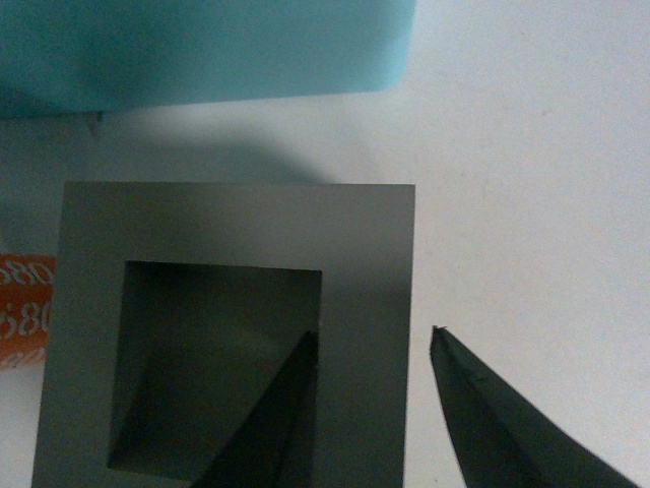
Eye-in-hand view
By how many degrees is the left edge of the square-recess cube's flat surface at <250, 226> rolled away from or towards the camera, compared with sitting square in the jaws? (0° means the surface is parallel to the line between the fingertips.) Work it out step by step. Normal (right, down, forward): x=-0.14, y=-0.09, z=-0.99
Line between the fingertips: x=1.00, y=0.02, z=0.00
Result: away by 8 degrees
